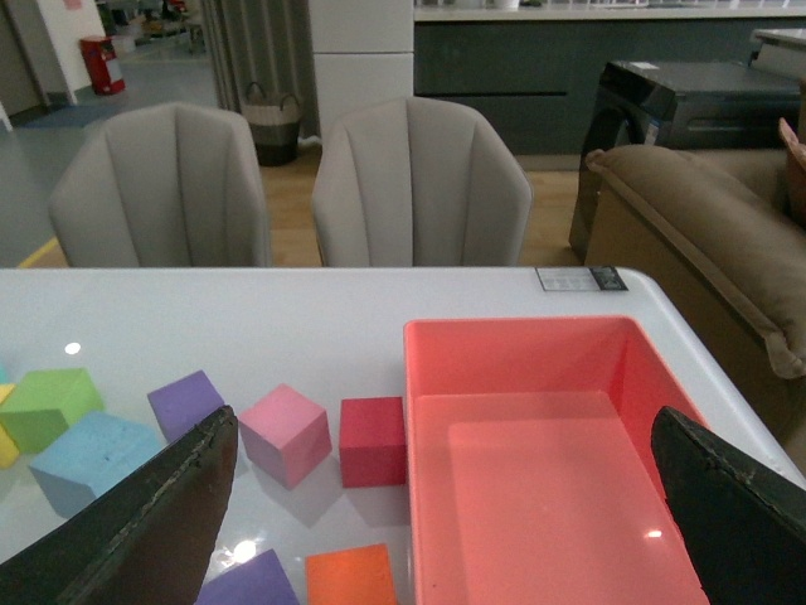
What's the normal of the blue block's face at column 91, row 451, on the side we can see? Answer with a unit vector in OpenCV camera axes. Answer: (-0.03, -0.77, -0.63)
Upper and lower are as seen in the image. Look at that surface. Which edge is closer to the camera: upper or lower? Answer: lower
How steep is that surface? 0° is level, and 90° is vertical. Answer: 7 degrees
